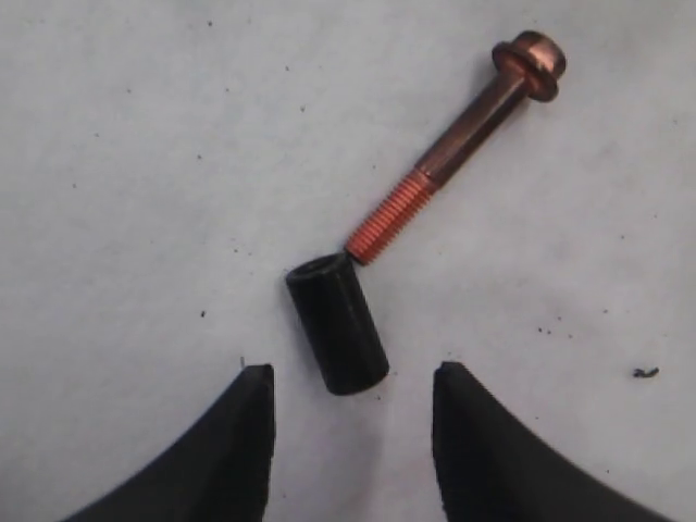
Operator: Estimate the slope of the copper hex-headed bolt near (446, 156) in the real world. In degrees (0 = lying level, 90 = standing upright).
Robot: 8°
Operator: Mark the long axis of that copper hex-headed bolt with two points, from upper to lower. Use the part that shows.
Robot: (552, 40) and (354, 257)
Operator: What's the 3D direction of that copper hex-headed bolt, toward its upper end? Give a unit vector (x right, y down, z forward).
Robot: [0.66, -0.72, -0.22]
